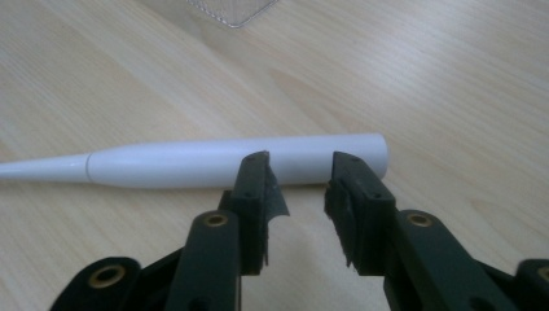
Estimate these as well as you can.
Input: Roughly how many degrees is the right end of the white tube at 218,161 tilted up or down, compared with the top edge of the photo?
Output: 4° up
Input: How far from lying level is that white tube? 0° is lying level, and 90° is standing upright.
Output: 2°
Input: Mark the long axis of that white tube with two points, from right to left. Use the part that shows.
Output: 387,150 and 0,175
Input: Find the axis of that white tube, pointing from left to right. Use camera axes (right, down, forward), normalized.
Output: [1.00, -0.06, 0.03]
